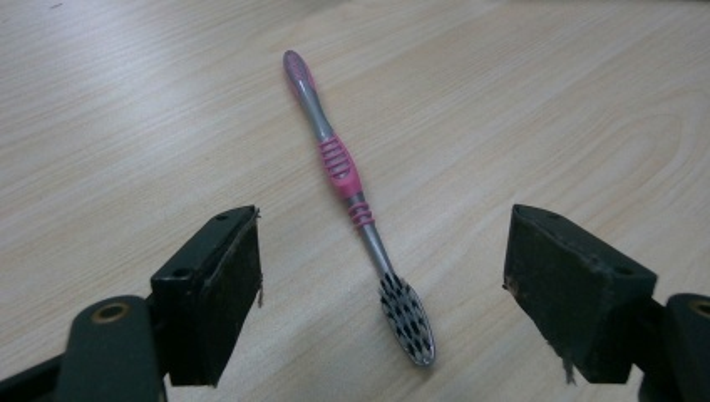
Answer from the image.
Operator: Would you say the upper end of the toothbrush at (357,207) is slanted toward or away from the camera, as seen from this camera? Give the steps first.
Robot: Ends: upper (289,51); lower (427,366)
Axis, lower to upper (right, down, forward): x=-0.35, y=-0.79, z=0.51
Result: Away.
